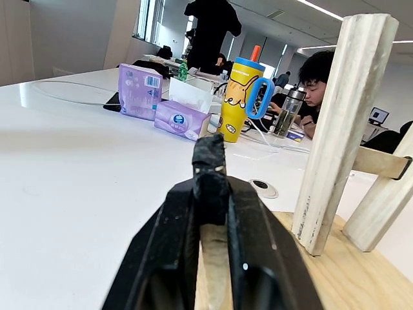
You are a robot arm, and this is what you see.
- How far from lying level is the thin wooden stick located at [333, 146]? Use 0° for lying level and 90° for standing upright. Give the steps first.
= Ends: upper [372, 14]; lower [301, 249]
Axis, lower to upper (right, down, forward): [0.06, -0.95, -0.31]
Up: [0.30, -0.87, -0.40]
Result: 75 deg
